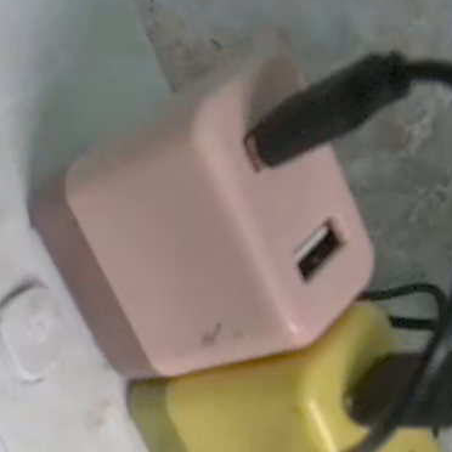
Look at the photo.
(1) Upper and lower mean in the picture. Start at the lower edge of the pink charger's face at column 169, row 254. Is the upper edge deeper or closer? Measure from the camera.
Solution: closer
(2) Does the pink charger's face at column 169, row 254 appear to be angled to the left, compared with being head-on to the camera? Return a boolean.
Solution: true
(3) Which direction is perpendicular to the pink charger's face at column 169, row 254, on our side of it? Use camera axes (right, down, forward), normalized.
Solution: [-0.50, 0.45, -0.74]
